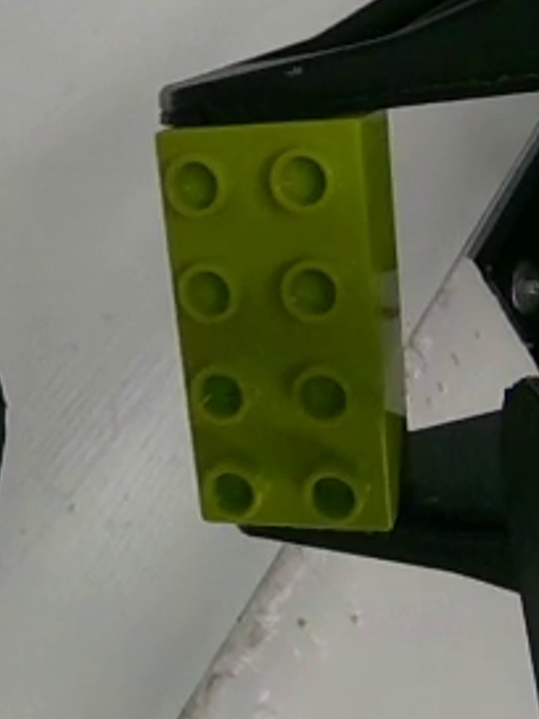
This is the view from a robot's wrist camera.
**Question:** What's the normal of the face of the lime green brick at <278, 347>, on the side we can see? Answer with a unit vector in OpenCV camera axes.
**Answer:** x=-0.22, y=0.34, z=-0.91

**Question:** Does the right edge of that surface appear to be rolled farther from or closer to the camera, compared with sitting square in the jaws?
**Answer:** closer to the camera

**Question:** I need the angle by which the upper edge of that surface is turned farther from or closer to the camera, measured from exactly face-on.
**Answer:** 20 degrees closer to the camera

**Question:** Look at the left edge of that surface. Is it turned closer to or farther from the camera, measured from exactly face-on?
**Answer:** farther from the camera

